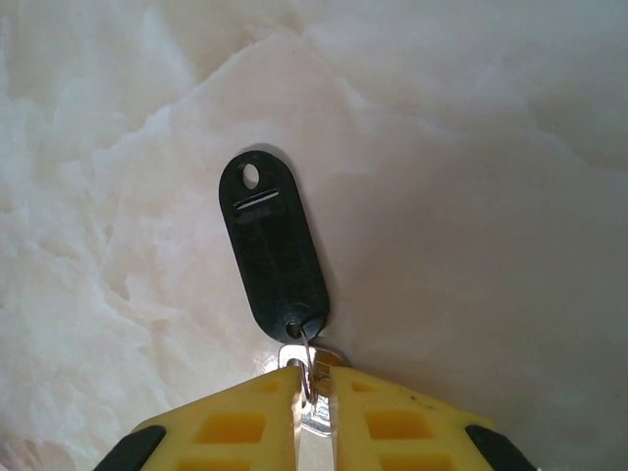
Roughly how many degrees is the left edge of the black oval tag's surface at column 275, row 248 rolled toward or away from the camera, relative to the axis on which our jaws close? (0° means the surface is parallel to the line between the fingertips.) 26° away
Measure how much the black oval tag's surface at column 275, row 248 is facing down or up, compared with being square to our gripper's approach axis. 17° up
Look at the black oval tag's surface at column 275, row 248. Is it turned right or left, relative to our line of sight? left
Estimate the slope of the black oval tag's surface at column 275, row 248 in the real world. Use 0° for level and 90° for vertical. 2°
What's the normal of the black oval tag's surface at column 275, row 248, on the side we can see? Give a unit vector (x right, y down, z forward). x=-0.43, y=0.13, z=-0.89
